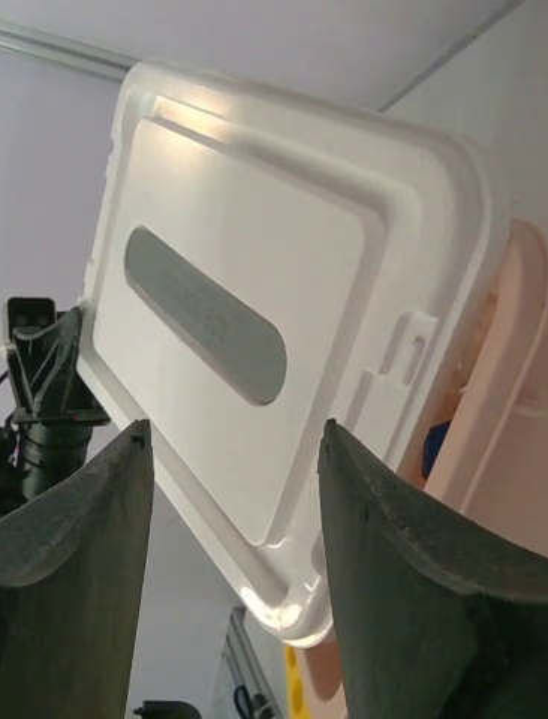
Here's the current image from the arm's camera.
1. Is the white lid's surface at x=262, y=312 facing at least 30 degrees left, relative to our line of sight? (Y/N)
Y
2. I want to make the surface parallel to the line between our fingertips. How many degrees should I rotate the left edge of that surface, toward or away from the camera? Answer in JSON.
{"turn": "toward", "degrees": 56}
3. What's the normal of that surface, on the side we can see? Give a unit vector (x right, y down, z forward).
[-0.80, 0.02, -0.60]
